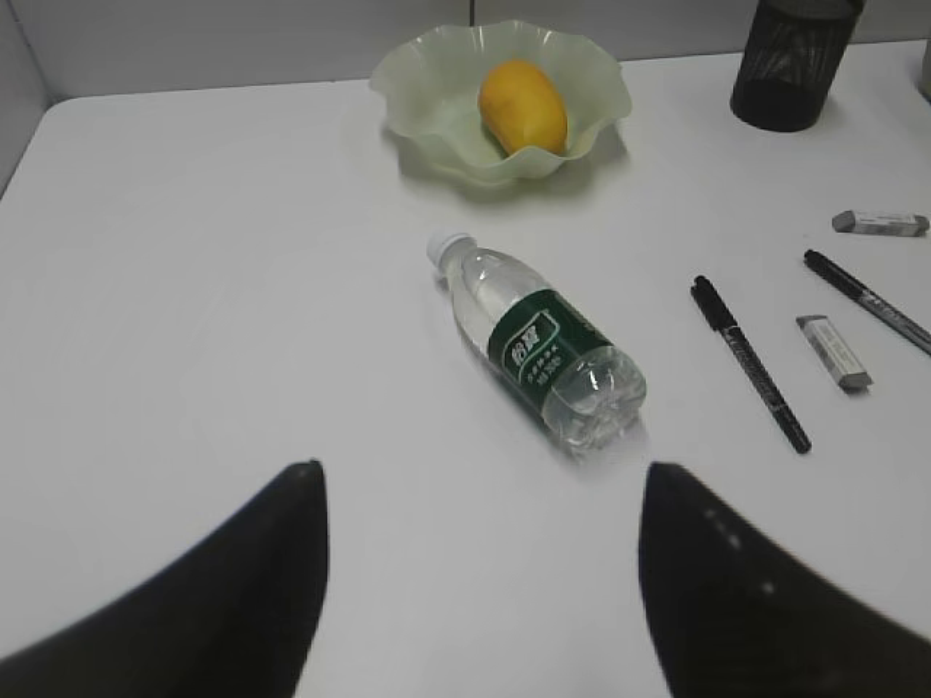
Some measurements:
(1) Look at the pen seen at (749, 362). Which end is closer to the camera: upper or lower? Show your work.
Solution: Ends: upper (695, 278); lower (807, 451)
Axis, lower to upper (right, down, forward): x=-0.23, y=-0.75, z=0.63
Result: the lower end
